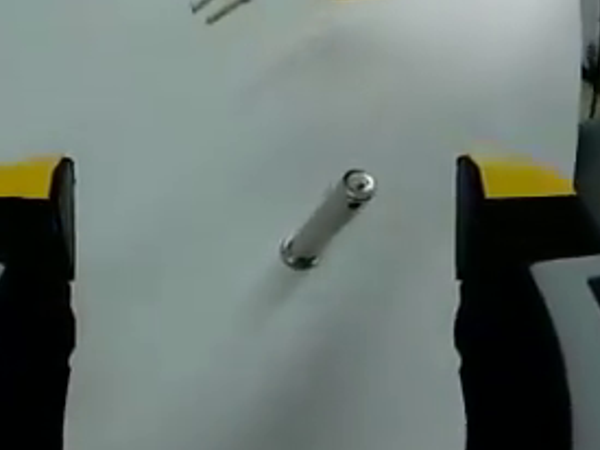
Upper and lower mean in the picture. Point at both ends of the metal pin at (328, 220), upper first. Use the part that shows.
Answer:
(367, 172) and (287, 265)
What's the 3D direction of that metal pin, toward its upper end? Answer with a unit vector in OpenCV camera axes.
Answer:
x=0.35, y=-0.47, z=-0.81
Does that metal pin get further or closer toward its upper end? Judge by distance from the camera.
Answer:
closer
